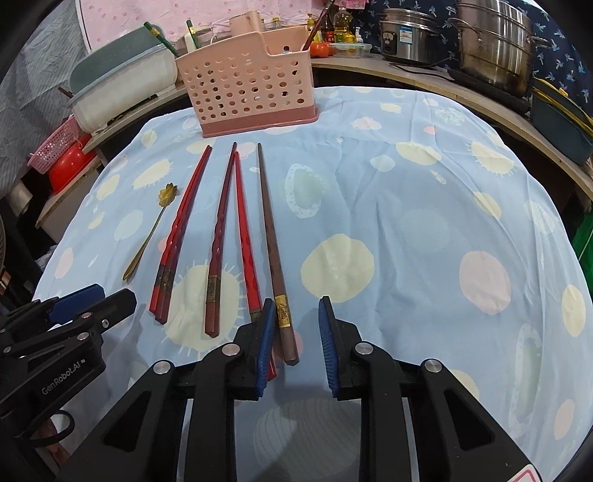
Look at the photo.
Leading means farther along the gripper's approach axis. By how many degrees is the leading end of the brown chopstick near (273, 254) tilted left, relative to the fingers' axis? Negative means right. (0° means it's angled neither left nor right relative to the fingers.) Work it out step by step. Ends: upper (259, 143); lower (292, 365)
Axis, lower to upper (right, down, forward): x=-0.18, y=-0.74, z=0.65
Fingers: x=0.01, y=-0.22, z=0.98
Result: 13
